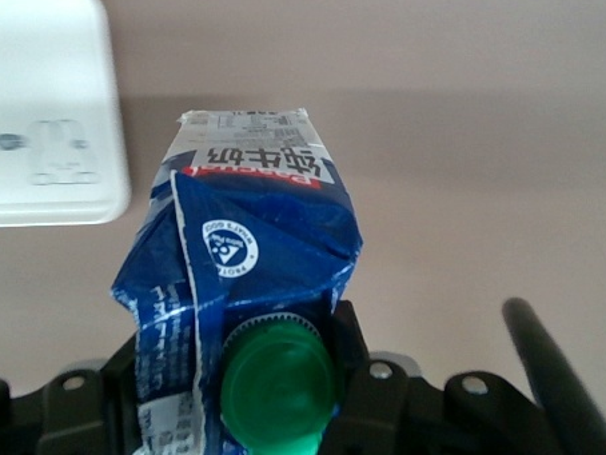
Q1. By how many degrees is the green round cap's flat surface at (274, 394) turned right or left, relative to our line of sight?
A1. Right by 8°

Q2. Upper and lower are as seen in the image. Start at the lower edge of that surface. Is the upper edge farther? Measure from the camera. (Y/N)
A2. N

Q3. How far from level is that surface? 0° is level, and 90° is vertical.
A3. 20°

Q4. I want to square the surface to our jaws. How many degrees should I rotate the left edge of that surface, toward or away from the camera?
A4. Turn it away from the camera by 8°

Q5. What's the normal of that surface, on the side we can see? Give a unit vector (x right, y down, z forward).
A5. (0.18, 0.18, -0.97)

